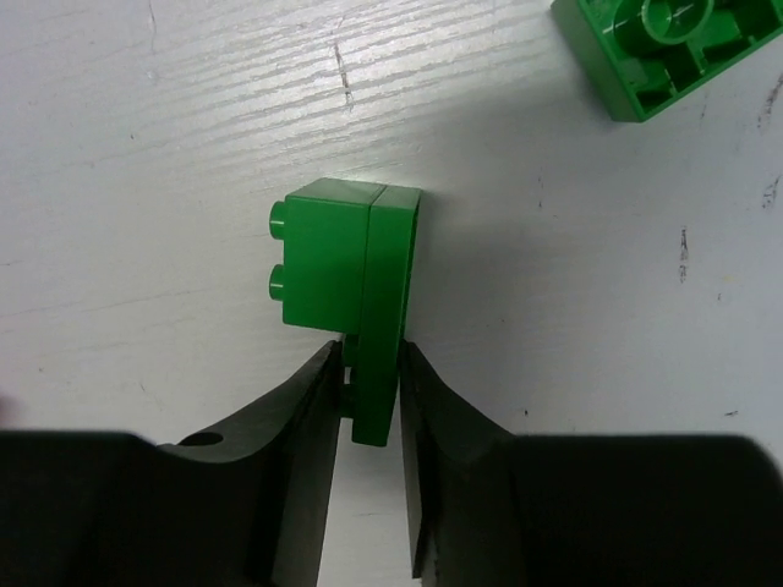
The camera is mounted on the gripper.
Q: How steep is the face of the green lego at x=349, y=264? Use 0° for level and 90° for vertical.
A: 4°
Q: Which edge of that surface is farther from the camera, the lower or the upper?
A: Lower
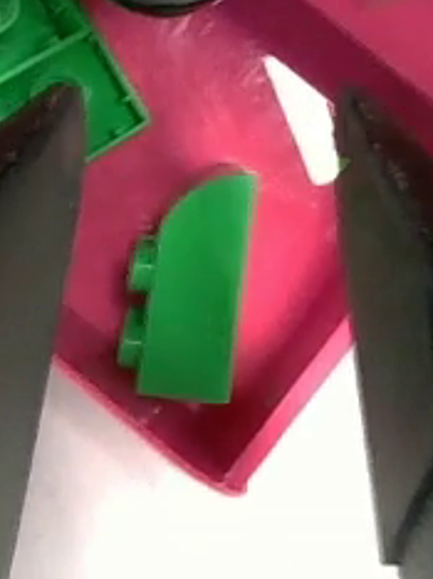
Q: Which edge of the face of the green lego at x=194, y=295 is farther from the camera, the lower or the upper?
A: Lower
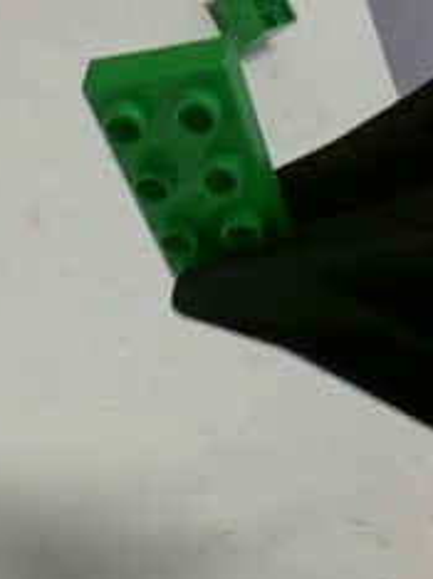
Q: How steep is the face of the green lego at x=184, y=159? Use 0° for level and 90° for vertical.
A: 85°
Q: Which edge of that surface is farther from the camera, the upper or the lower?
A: Lower
